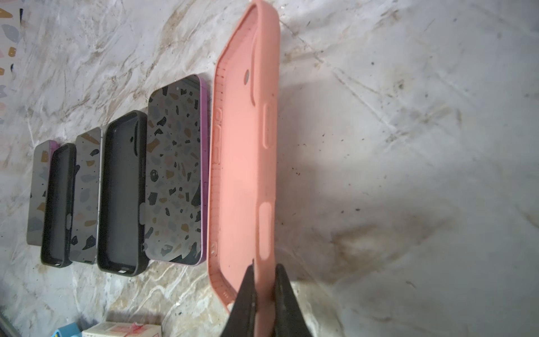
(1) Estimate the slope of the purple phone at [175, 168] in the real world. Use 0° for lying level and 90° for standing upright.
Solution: 1 degree
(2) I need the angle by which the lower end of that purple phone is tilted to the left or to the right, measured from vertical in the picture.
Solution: Left by 3 degrees
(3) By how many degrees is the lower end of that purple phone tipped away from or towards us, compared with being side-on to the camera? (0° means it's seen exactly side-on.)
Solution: Towards by 5 degrees
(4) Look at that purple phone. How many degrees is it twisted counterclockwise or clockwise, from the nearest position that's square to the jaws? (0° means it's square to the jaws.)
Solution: CW by 1 degree
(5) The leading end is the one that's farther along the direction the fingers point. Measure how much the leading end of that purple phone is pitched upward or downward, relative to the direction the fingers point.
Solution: Up by 58 degrees
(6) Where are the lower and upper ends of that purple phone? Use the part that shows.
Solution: [170, 269] and [180, 71]
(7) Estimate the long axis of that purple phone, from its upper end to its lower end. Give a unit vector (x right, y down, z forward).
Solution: (-0.01, 1.00, -0.09)
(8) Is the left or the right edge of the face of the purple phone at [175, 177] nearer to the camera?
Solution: Right
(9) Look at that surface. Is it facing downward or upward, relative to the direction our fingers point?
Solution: Up
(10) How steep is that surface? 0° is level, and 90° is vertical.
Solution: 1 degree
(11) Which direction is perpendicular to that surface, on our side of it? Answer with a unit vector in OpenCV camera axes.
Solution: (-0.43, -0.08, -0.90)
